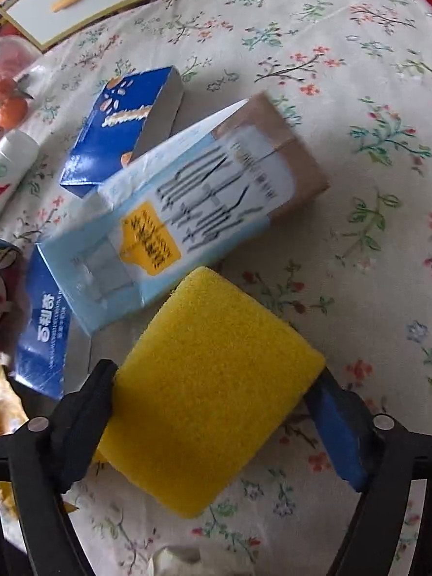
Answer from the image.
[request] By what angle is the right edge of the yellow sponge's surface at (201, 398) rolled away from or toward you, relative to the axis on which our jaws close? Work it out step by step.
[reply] Normal (right, down, forward): (-0.09, -0.21, -0.97)
Line between the fingertips: (1.00, 0.00, 0.02)
Result: toward by 6°
